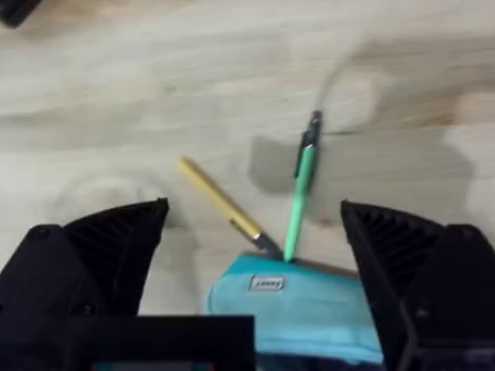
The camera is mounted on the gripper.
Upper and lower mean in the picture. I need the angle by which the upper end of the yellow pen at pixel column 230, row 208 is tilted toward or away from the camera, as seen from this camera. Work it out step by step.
Ends: upper column 180, row 158; lower column 279, row 259
Axis, lower to upper (right, down, forward): [-0.70, -0.70, 0.13]
Result: 7° away from the camera
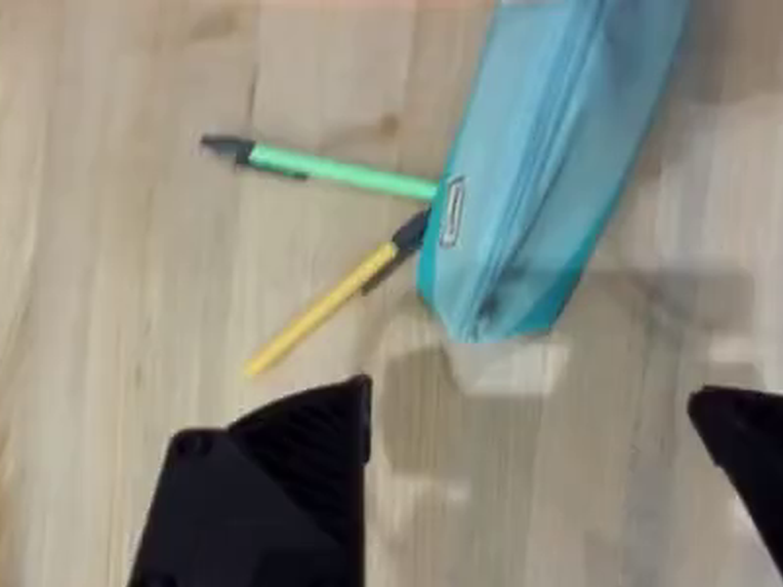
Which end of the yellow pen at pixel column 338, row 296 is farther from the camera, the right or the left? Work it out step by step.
Ends: right column 433, row 219; left column 244, row 373
Axis, left to right (right, down, forward): [0.78, -0.62, -0.13]
Result: the left end
